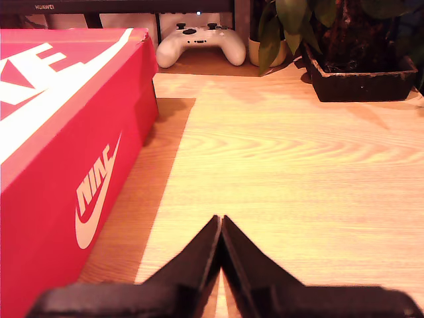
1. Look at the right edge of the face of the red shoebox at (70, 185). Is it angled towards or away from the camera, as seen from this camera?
Away from the camera.
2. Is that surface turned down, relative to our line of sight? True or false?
True.
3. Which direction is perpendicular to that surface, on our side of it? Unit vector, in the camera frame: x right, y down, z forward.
[0.99, 0.08, -0.09]
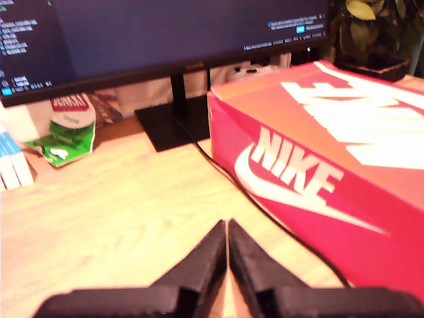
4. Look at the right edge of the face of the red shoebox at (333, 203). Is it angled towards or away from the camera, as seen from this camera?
Towards the camera.
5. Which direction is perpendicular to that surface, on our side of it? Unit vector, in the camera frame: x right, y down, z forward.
[-0.87, 0.27, -0.40]
